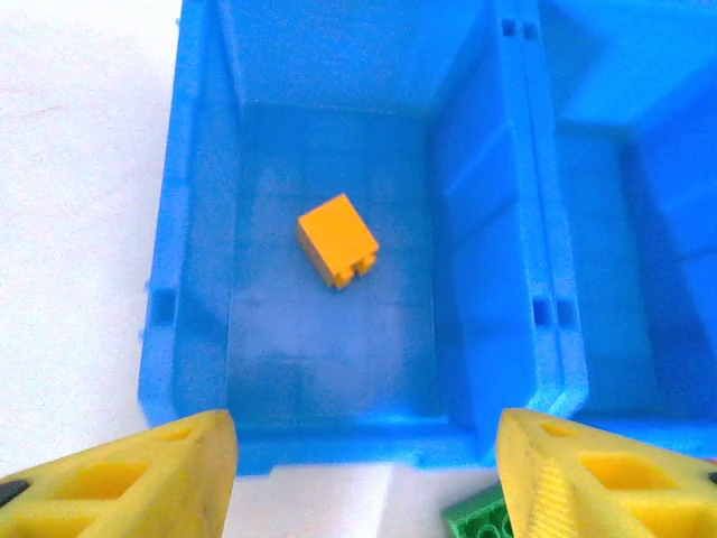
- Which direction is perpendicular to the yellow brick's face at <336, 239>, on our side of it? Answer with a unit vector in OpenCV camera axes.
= x=0.16, y=-0.23, z=-0.96
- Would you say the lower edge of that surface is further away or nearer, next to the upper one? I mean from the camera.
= nearer
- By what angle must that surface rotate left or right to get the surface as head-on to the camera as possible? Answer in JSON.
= {"turn": "left", "degrees": 7}
